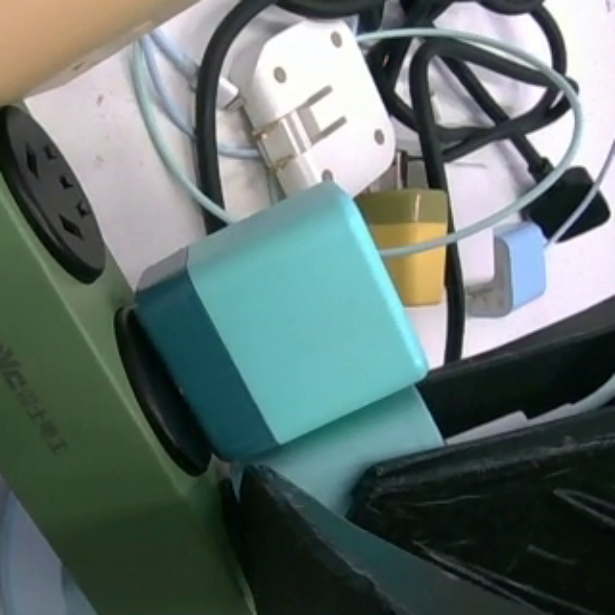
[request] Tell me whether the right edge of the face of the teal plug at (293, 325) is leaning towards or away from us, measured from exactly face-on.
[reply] away
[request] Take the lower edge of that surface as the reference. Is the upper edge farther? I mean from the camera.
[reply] no
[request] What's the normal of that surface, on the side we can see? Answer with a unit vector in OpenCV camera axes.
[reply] x=0.23, y=0.18, z=-0.96
